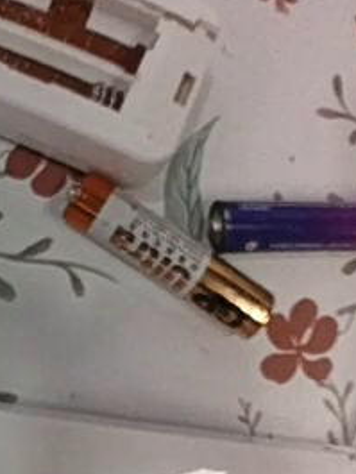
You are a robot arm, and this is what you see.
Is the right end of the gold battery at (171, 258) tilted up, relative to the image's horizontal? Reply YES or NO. NO
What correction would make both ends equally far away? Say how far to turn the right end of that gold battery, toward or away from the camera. turn it 11 deg toward the camera
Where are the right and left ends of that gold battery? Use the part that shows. (268, 322) and (72, 196)
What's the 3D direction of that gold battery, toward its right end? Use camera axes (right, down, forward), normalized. [0.83, 0.53, 0.17]
